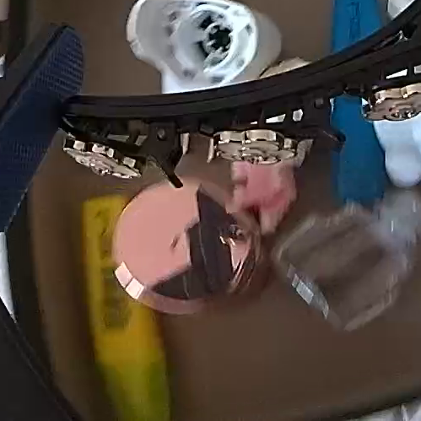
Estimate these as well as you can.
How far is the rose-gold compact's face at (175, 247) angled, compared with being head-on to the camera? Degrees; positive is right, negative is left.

-16

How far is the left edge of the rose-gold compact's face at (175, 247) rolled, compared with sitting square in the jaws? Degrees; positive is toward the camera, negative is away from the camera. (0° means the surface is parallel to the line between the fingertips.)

-7

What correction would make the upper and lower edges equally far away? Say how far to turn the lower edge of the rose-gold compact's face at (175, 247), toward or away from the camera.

Turn it away from the camera by 3°

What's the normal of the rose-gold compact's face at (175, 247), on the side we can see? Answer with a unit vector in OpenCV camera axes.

(-0.22, -0.13, -0.97)

